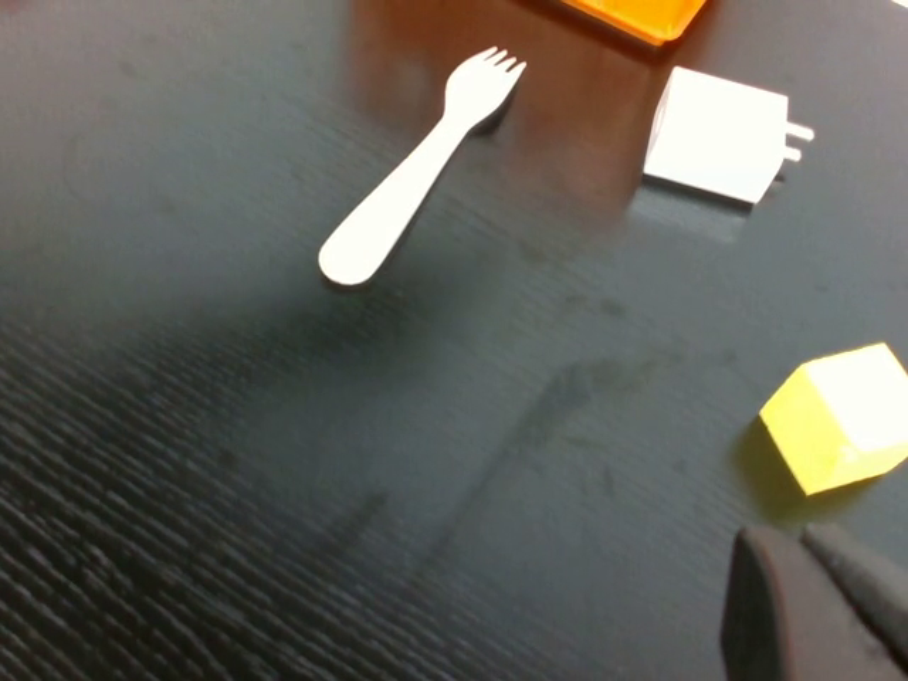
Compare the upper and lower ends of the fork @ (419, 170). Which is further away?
upper
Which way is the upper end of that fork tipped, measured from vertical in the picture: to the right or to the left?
right
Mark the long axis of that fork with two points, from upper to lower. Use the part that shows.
(509, 50) and (333, 282)
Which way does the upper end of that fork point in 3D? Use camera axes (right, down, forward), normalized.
[0.44, -0.71, 0.55]
